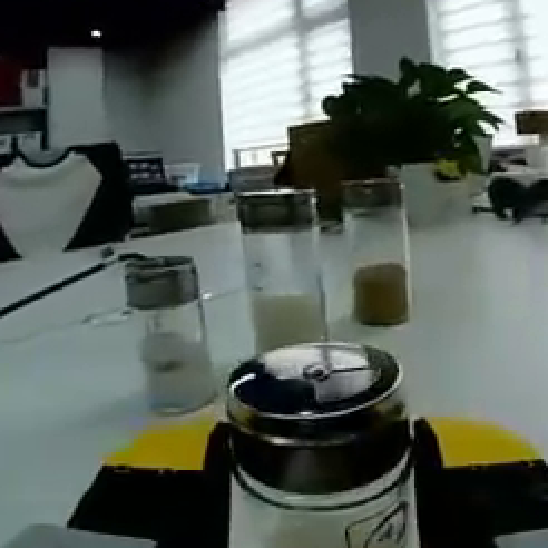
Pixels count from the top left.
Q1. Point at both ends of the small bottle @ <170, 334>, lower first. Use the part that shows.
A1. <188, 411> and <156, 256>

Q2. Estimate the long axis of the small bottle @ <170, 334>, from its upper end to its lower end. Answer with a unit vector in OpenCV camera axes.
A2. (0.14, 0.97, 0.18)

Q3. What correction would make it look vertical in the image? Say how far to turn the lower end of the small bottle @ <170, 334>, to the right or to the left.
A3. Turn it 12° to the left.

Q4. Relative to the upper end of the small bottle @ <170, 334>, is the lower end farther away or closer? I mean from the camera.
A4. Farther away.

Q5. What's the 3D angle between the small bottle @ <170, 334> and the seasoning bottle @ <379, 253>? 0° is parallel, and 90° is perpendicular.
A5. 2°.

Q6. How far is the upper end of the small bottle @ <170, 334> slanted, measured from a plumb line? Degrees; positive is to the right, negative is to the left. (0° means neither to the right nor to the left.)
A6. -2

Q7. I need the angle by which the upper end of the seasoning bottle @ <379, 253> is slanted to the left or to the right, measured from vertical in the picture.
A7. 6° to the left.

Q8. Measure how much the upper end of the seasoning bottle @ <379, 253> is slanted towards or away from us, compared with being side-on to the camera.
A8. 11° towards us.

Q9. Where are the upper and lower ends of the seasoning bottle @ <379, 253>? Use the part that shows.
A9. <371, 180> and <385, 325>

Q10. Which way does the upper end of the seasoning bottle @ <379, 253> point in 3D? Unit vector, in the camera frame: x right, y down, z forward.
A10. (-0.13, -0.97, -0.21)

